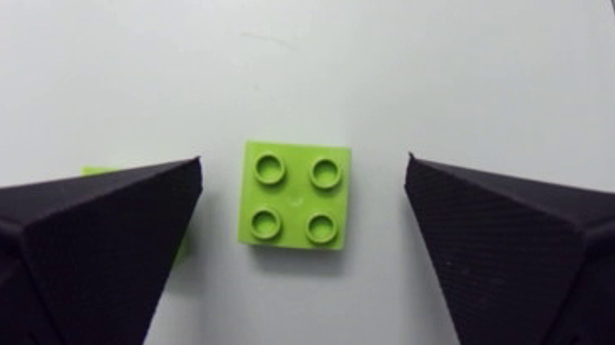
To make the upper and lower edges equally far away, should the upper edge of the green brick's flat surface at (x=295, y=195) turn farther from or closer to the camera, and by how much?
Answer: turn it 4 deg farther from the camera
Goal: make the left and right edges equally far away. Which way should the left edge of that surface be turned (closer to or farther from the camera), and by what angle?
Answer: 0 deg
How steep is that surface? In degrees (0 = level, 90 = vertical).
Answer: 1 deg
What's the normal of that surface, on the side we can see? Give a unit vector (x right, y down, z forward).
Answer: x=0.03, y=0.02, z=-1.00
